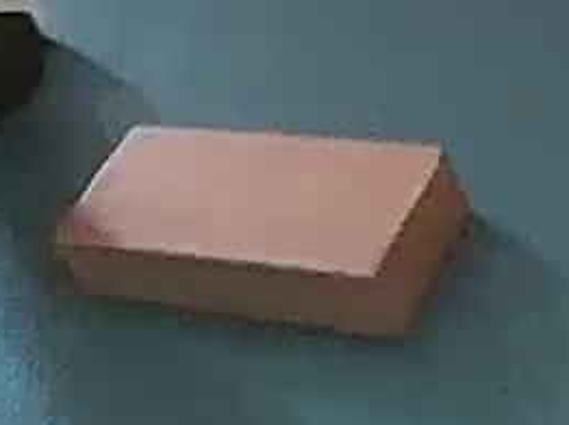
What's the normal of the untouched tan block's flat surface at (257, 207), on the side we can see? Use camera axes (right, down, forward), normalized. (-0.36, -0.69, -0.63)
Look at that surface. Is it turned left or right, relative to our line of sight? Left.
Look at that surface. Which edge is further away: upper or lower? The upper edge.
